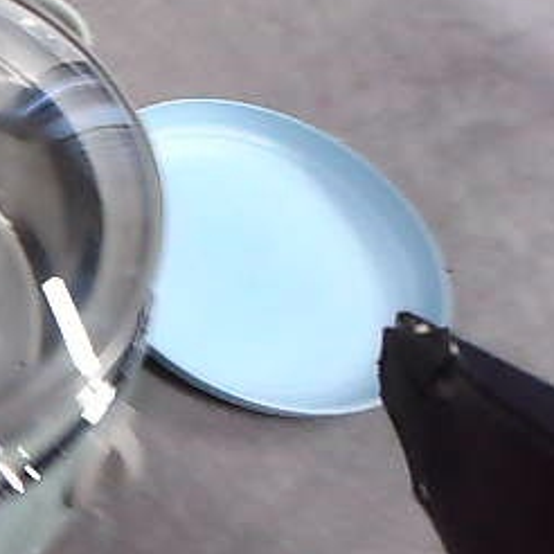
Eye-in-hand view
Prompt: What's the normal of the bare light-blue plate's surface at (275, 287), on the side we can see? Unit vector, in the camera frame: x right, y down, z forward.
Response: [0.36, -0.59, -0.73]

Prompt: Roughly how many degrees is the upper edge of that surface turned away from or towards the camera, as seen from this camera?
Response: away by 38 deg

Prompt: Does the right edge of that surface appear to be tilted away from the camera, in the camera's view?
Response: yes

